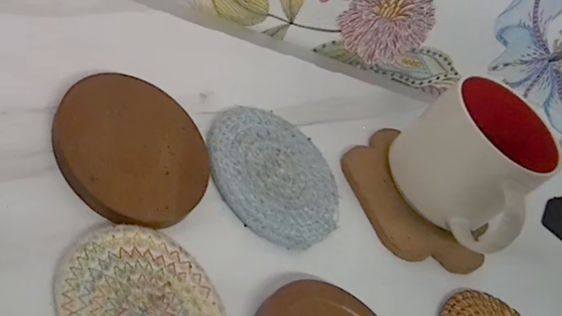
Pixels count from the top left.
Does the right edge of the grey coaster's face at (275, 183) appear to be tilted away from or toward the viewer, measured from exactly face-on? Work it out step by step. Normal (right, down, forward): x=0.54, y=-0.55, z=-0.63
Result: Away
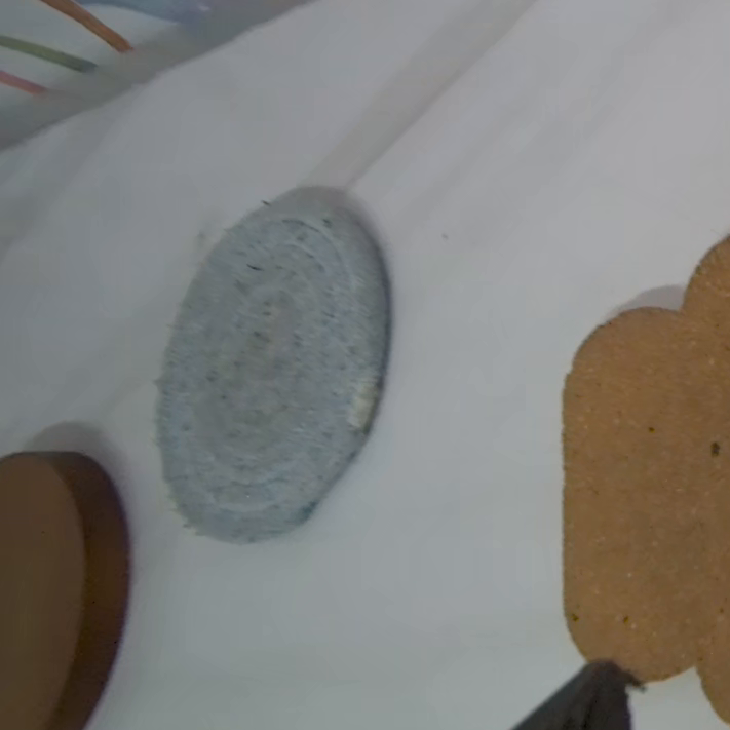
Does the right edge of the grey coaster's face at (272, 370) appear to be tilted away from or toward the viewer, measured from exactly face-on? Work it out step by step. Normal (right, down, forward): x=-0.84, y=-0.10, z=-0.54
Result: Toward
